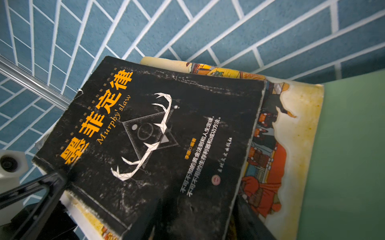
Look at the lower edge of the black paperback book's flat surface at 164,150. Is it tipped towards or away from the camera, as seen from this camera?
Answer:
Towards
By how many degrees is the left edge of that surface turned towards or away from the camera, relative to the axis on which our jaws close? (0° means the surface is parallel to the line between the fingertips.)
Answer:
Away by 16°
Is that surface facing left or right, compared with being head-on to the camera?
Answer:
Left
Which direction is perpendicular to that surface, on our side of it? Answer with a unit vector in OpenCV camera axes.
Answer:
(-0.29, -0.53, -0.80)
